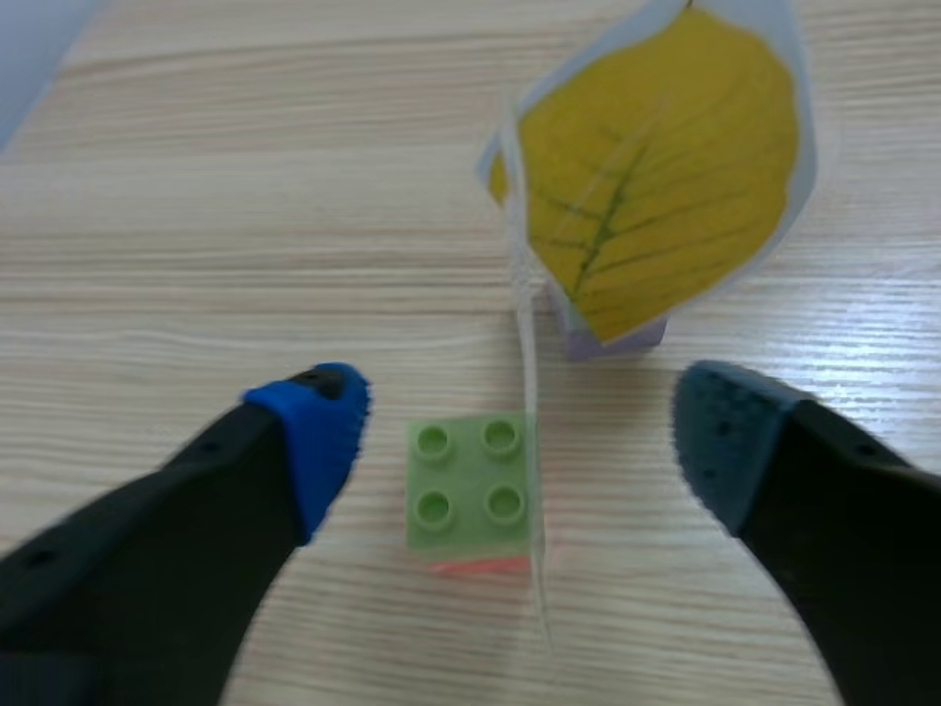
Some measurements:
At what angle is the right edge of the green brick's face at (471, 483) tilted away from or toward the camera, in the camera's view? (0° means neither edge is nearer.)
Toward the camera by 10°

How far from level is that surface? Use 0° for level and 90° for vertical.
2°

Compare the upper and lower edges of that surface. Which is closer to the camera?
The lower edge

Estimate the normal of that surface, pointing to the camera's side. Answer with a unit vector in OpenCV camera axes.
x=-0.17, y=-0.45, z=-0.88

